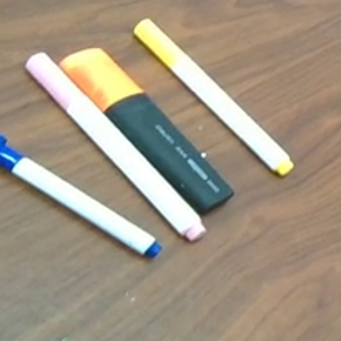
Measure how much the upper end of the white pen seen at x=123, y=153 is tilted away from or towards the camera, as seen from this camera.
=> Away by 22 degrees.
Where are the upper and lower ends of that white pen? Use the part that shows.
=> x=31, y=56 and x=200, y=237
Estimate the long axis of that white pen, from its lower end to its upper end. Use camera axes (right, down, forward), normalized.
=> x=-0.60, y=-0.74, z=0.32
